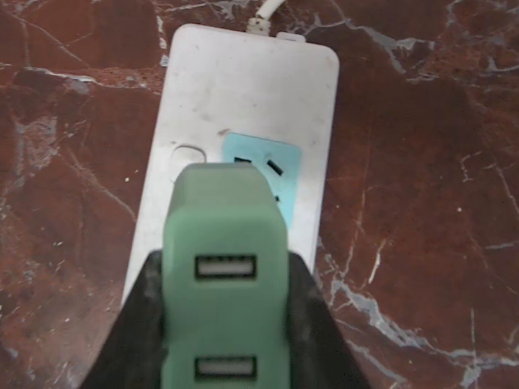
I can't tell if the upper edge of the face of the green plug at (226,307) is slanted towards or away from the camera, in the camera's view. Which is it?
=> towards the camera
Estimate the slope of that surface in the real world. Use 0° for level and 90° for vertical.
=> 8 degrees
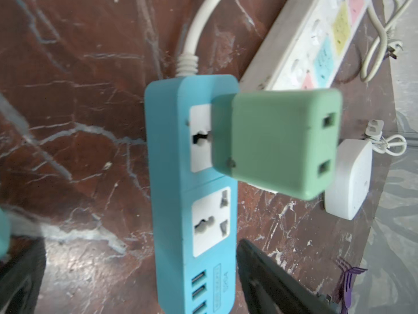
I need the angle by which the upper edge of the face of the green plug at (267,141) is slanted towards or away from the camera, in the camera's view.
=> towards the camera by 11 degrees
